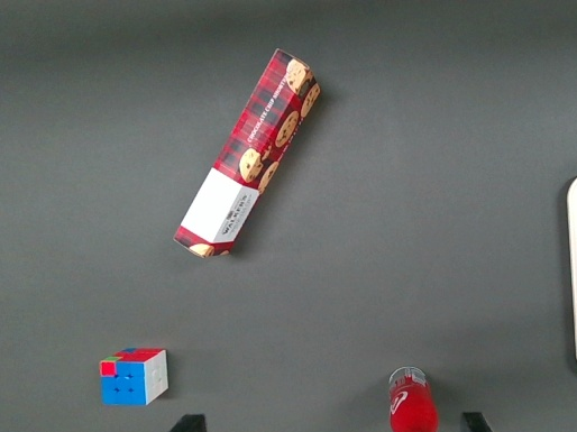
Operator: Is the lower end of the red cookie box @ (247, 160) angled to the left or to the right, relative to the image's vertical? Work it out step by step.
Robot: Ends: lower (195, 254); upper (302, 62)
Result: to the left
